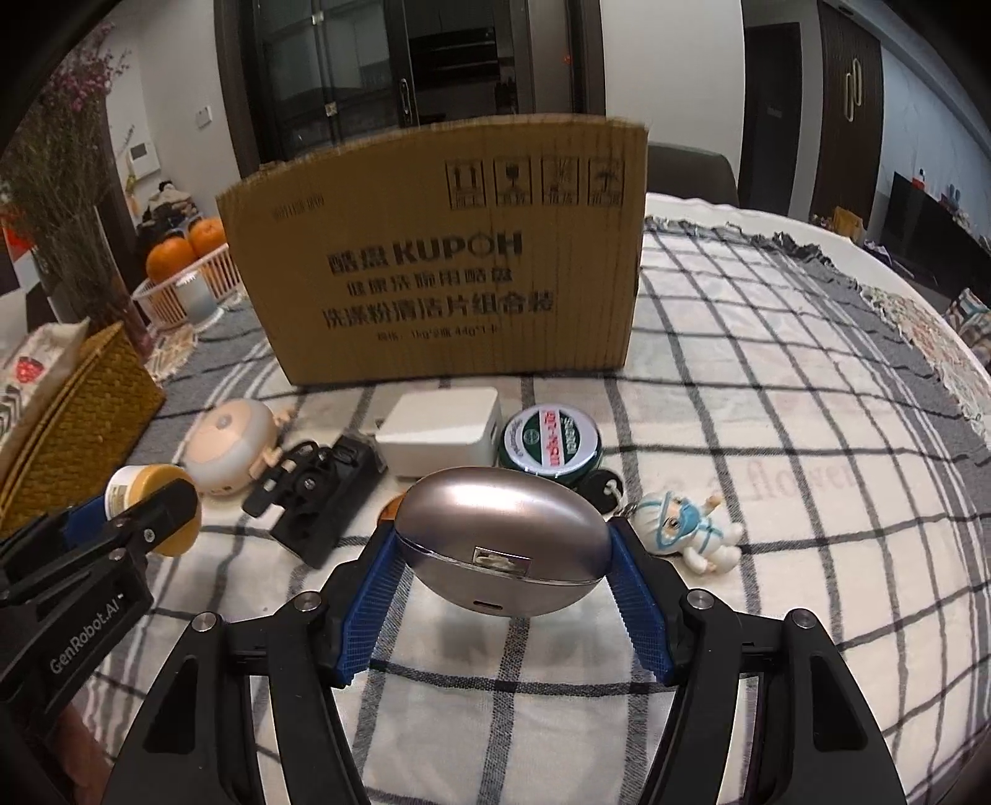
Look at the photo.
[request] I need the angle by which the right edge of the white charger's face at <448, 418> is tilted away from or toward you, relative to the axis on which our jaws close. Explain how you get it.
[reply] Normal (right, down, forward): (-0.14, -0.81, -0.56)
Line between the fingertips: (1.00, 0.00, -0.01)
Result: 8° toward
